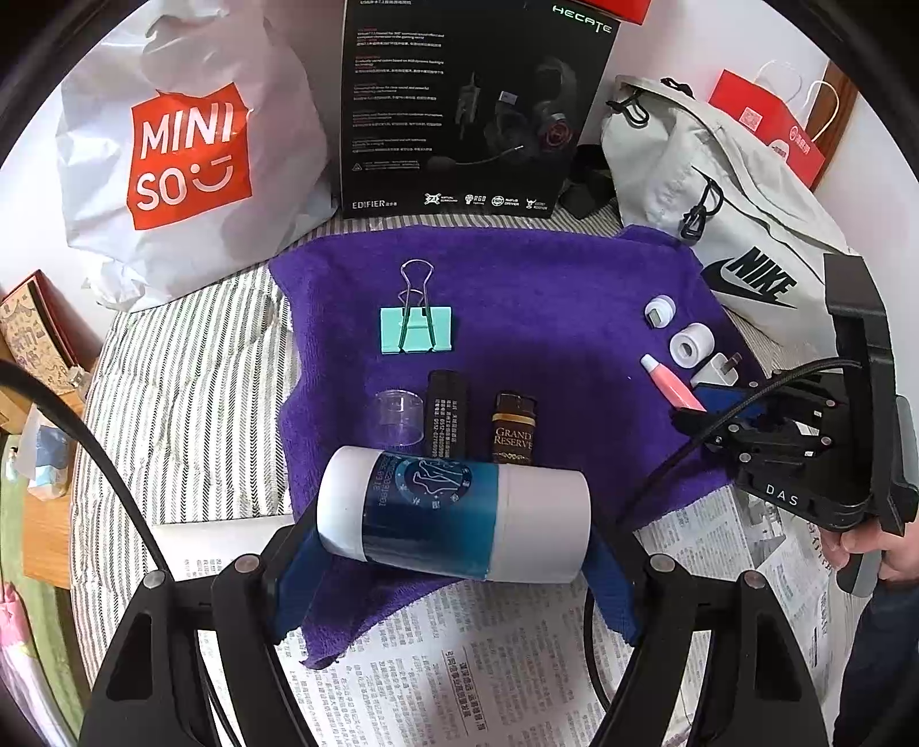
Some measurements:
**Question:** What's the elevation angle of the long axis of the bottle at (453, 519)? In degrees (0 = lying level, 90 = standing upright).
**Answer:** 5°.

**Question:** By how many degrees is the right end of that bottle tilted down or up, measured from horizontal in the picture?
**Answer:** Down by 9°.

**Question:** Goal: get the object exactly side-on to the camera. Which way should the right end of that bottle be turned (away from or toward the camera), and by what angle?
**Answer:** 0°.

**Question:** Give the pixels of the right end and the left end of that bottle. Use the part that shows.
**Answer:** (589, 534) and (319, 492)

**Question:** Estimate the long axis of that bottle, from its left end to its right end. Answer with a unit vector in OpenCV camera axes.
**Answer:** (0.99, 0.14, -0.05)

